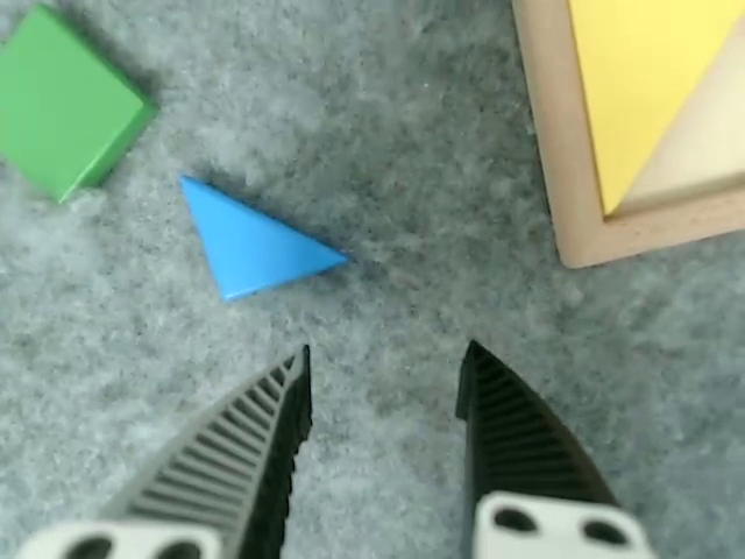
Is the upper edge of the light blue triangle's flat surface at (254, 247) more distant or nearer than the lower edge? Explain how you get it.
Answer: Normal (right, down, forward): x=0.03, y=0.25, z=-0.97
Result: nearer
